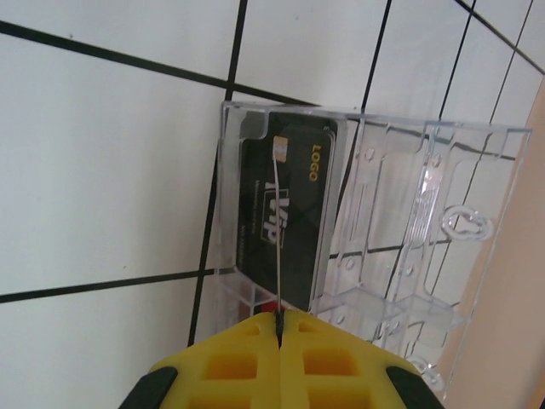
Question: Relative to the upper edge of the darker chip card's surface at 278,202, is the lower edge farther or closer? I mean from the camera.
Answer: Farther

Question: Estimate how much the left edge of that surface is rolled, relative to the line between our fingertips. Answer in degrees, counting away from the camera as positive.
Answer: 40

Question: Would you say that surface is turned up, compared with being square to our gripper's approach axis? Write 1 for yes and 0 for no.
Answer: 1

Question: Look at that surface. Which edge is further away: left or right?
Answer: Left

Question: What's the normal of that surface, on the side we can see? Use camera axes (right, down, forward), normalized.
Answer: x=-0.64, y=0.14, z=-0.75

